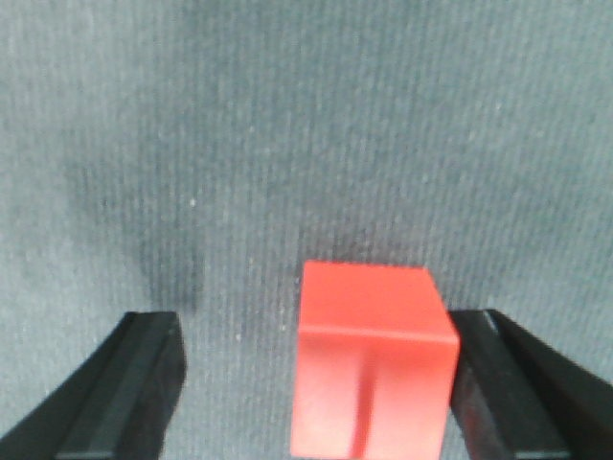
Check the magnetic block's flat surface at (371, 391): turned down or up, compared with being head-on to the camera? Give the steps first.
Normal (right, down, forward): [-0.07, 0.31, -0.95]
Result: Down

